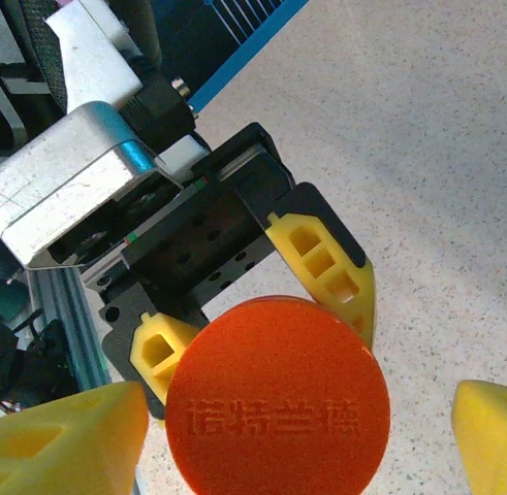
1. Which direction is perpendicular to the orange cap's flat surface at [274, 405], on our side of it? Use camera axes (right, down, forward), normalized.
[-0.08, -0.14, -0.99]
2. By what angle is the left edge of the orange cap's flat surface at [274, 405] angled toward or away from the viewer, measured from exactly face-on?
2° away from the viewer
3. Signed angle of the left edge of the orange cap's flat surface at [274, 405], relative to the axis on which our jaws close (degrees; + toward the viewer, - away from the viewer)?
1
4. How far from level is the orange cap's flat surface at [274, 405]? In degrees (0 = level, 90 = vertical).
36°
